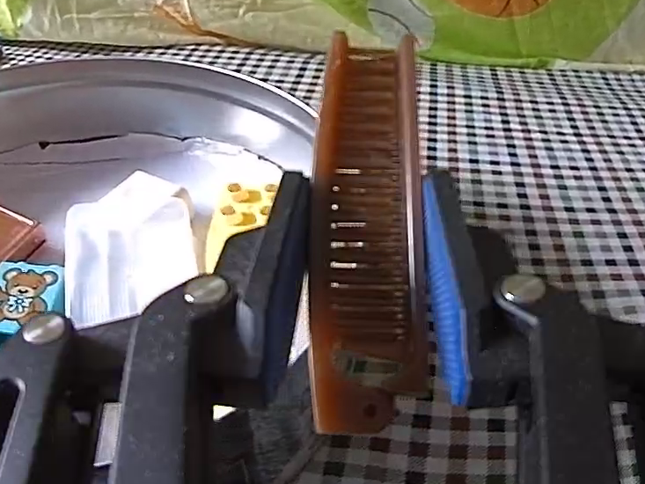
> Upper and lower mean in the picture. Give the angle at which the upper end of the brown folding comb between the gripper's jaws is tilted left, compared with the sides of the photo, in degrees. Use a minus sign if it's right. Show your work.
Ends: upper column 368, row 33; lower column 363, row 434
Result: -1
